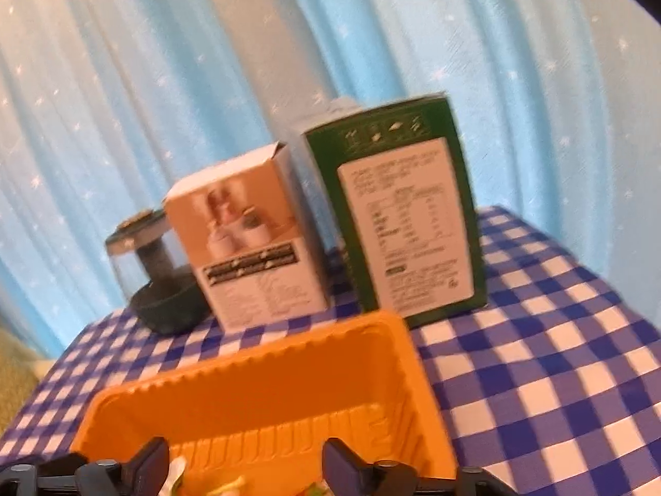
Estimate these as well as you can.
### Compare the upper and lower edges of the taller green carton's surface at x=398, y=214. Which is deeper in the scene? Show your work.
Normal (right, down, forward): (0.10, 0.34, -0.93)
Result: Lower

